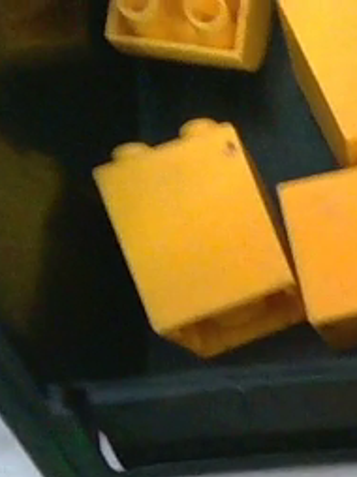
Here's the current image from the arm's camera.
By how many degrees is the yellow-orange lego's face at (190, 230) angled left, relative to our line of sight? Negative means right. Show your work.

Normal (right, down, forward): x=-0.30, y=-0.32, z=-0.90
Result: 18

